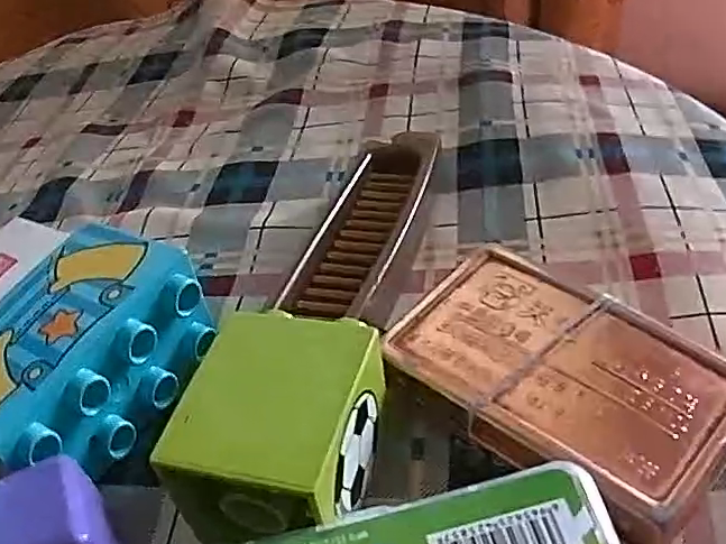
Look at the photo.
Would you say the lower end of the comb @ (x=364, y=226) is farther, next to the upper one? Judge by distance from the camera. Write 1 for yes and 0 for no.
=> 0
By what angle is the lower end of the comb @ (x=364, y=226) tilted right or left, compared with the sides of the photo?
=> Left by 28°.
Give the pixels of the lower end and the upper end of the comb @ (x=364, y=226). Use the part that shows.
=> (x=311, y=328) and (x=418, y=125)
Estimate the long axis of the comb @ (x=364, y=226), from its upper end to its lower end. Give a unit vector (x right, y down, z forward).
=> (-0.31, 0.65, -0.69)
